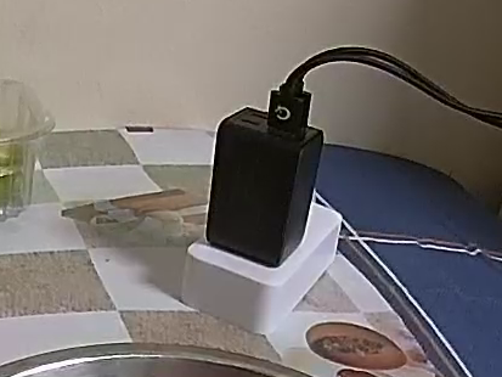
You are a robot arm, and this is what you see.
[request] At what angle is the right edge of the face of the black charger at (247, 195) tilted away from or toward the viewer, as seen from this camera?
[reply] 20 degrees toward
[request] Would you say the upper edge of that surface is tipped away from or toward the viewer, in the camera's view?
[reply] toward
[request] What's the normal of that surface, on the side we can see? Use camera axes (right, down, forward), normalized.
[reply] x=-0.32, y=0.32, z=-0.89
